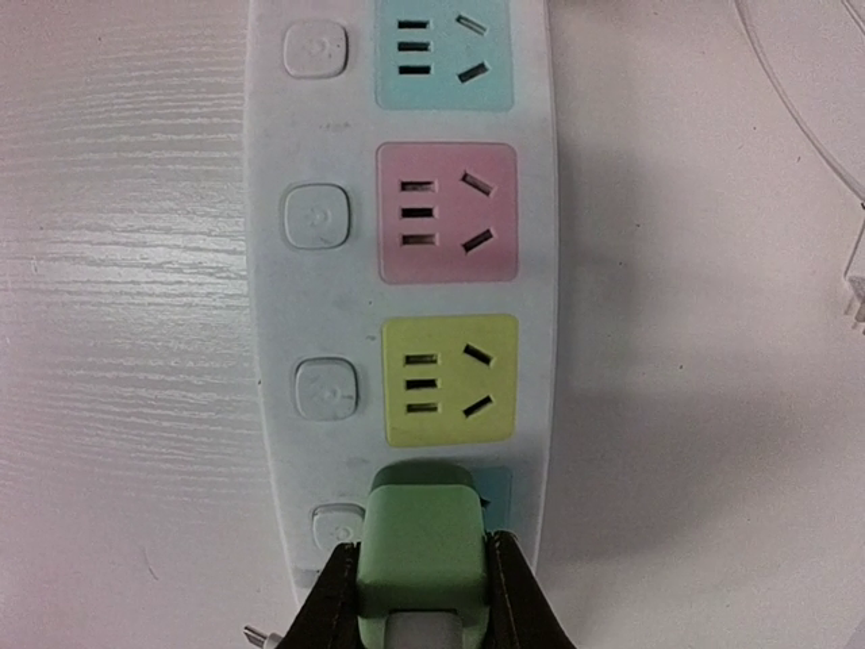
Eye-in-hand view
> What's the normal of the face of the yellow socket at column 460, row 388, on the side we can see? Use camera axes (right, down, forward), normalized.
[0.13, 0.18, -0.98]
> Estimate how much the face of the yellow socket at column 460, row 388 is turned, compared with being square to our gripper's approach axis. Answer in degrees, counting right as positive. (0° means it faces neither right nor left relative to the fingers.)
6
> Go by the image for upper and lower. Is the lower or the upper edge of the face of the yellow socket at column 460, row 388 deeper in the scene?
lower
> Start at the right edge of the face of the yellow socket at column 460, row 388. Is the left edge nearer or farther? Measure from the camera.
nearer
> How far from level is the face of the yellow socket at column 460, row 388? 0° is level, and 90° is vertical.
1 degree
